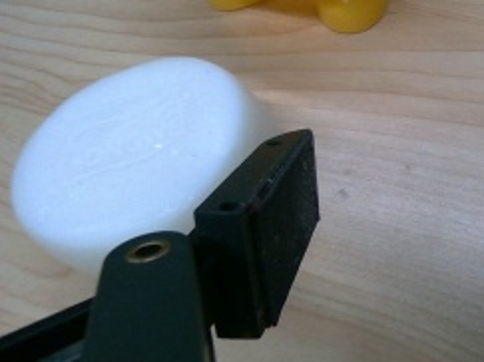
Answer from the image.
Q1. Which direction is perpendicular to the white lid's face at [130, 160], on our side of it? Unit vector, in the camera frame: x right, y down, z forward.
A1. [-0.40, -0.46, -0.80]

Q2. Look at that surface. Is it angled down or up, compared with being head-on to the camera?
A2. up

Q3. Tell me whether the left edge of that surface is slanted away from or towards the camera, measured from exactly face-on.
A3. away from the camera

